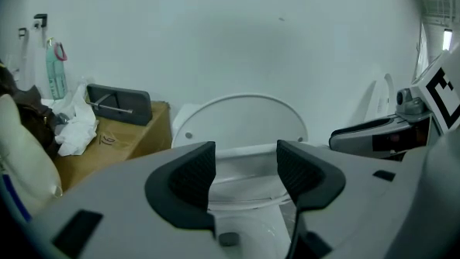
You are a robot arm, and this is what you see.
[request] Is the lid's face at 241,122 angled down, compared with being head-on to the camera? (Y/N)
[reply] Y
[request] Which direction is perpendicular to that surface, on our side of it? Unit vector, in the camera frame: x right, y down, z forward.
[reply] x=0.05, y=0.53, z=-0.85
